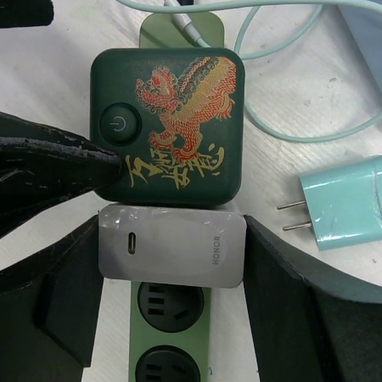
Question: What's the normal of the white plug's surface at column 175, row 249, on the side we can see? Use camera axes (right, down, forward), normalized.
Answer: (-0.06, 0.06, -1.00)

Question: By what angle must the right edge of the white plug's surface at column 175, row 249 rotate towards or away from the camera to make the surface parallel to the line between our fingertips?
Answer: turn it away from the camera by 6 deg

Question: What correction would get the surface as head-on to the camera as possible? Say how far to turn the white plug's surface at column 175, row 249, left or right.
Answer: turn it right by 6 deg

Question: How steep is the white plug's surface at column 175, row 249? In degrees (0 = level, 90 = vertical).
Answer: 4 deg

